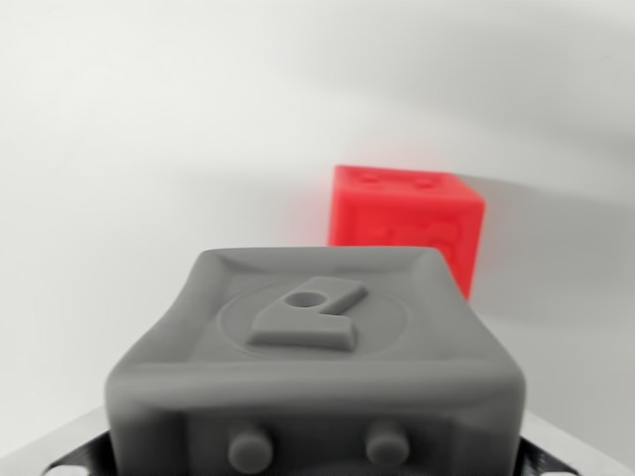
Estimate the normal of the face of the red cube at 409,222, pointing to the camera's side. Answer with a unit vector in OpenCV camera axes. [-0.04, 0.28, -0.96]
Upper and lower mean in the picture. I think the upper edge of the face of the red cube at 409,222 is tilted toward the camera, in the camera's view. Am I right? yep
